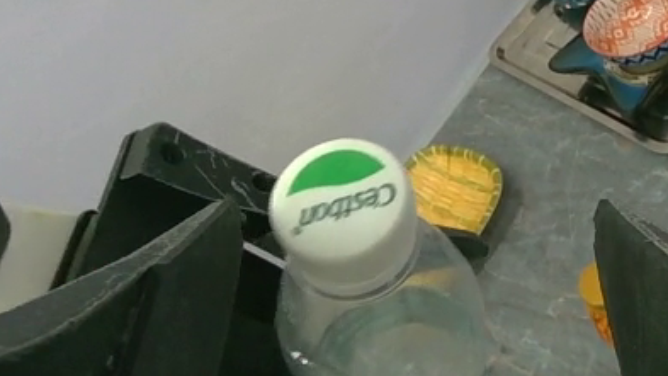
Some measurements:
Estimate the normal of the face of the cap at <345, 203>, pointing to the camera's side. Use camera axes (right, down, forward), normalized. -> (-0.20, -0.41, -0.89)
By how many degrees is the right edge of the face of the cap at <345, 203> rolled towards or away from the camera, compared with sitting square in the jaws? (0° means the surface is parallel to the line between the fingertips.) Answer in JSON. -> {"direction": "towards", "degrees": 4}
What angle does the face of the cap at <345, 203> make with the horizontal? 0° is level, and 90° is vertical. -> 30 degrees
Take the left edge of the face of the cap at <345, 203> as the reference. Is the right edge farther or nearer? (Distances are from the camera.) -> nearer
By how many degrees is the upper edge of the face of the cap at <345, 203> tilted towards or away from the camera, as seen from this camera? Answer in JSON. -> {"direction": "away", "degrees": 23}
